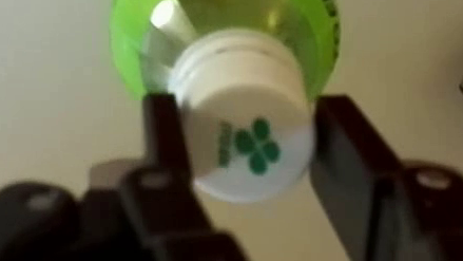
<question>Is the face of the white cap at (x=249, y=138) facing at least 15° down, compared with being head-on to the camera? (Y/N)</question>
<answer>Y</answer>
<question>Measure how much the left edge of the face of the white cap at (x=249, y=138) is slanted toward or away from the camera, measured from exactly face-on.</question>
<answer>Toward by 5°</answer>
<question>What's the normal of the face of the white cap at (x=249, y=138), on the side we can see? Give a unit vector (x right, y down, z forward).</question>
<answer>x=0.05, y=0.44, z=-0.90</answer>
